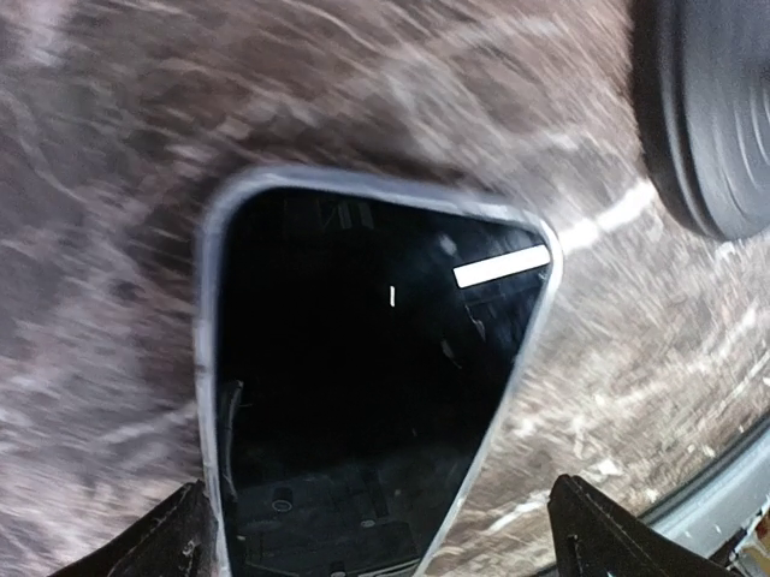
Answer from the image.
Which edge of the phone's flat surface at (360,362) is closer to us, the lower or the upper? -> Upper.
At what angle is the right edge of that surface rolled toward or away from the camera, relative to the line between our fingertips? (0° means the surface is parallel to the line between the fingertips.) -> 15 degrees away.
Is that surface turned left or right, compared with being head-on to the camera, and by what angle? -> 14 degrees right.
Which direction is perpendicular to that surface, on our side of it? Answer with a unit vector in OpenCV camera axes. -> [0.27, 0.36, -0.90]
